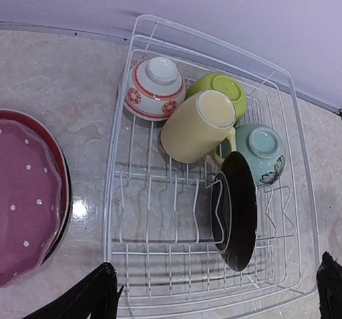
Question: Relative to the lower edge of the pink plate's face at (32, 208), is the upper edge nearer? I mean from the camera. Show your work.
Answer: Normal (right, down, forward): (0.32, -0.33, -0.89)
Result: no

